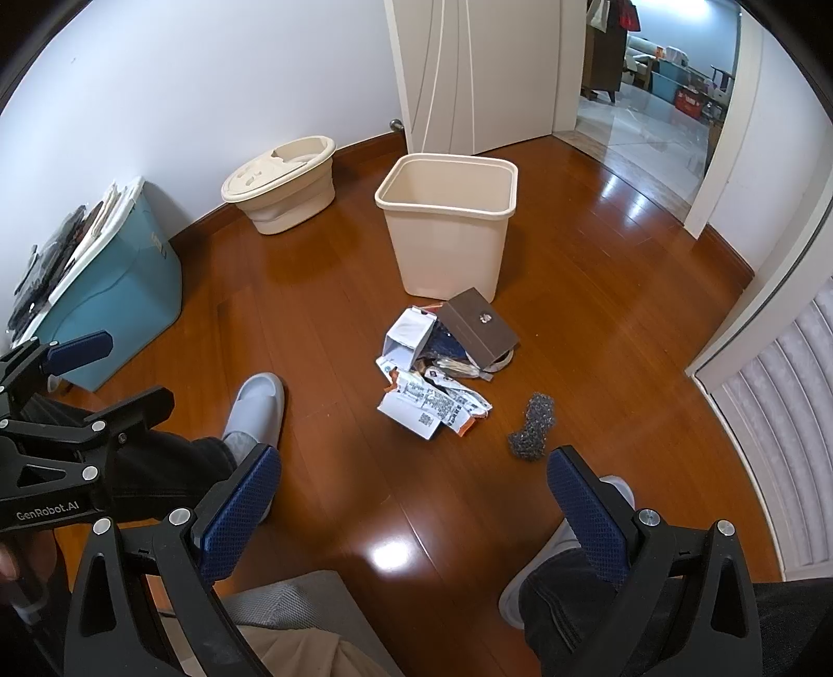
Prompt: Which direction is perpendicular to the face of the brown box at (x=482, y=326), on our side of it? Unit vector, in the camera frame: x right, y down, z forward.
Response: x=0.16, y=-0.46, z=-0.87

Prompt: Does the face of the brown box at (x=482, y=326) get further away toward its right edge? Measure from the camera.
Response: Yes

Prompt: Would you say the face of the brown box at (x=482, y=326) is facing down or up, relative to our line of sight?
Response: Up

